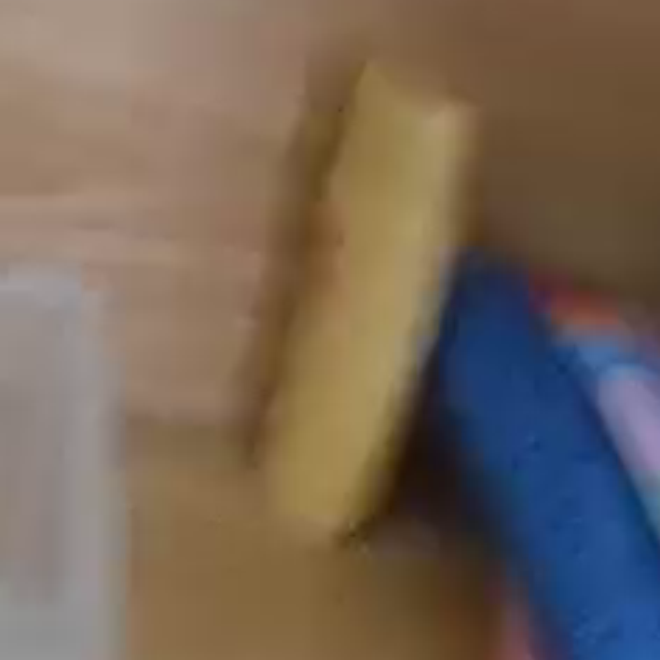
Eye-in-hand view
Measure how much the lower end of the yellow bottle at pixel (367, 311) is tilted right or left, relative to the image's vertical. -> left by 13°
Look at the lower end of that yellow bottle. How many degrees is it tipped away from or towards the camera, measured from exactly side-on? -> away from the camera by 19°
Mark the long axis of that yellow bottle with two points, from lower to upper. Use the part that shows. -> (307, 545) and (416, 77)
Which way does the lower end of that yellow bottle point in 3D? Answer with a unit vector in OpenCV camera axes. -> x=-0.25, y=0.91, z=0.34
